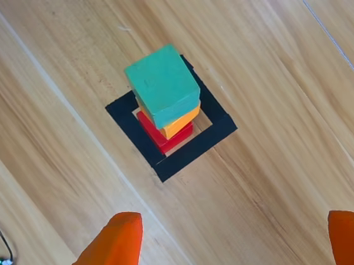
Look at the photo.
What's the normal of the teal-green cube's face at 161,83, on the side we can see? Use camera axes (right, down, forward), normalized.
(-0.02, -0.24, -0.97)
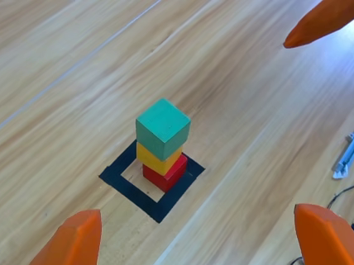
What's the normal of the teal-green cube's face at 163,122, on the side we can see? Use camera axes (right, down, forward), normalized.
(0.12, -0.50, -0.86)
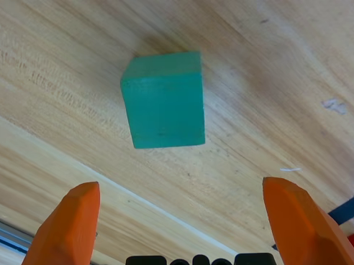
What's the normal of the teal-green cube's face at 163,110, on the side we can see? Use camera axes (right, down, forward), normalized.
(-0.05, 0.49, -0.87)
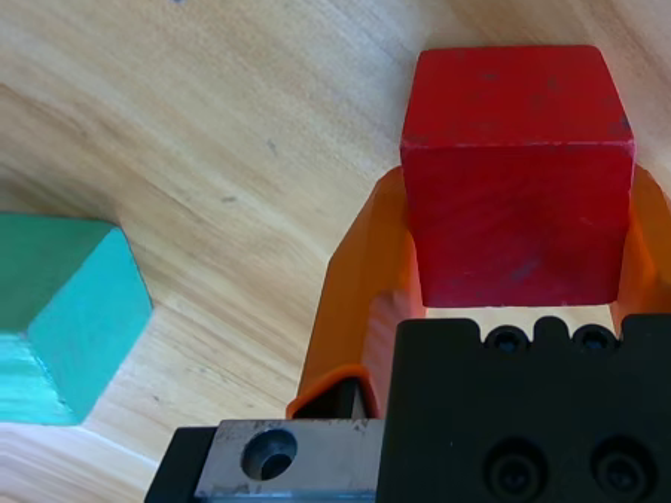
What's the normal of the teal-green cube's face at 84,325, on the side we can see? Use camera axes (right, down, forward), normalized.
(0.97, 0.09, -0.24)
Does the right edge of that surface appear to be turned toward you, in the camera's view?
no
